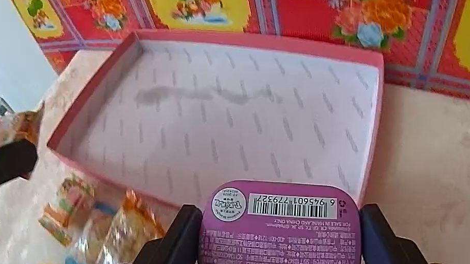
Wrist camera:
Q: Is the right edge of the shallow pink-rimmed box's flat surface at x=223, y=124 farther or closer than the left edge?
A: closer
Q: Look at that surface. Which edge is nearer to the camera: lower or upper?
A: lower
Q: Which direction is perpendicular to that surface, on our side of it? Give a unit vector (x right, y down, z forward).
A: x=-0.22, y=-0.58, z=-0.79
